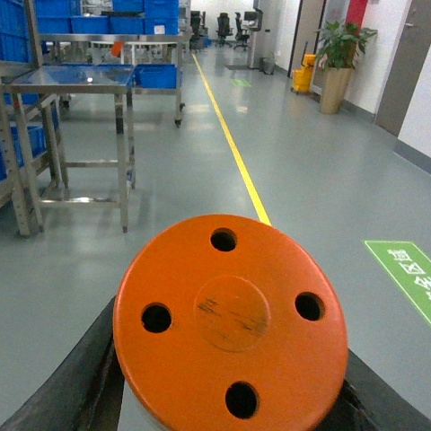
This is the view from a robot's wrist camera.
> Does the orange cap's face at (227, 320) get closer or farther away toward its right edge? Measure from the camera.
Farther away.
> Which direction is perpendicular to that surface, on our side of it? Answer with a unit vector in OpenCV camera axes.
x=0.11, y=-0.33, z=-0.94
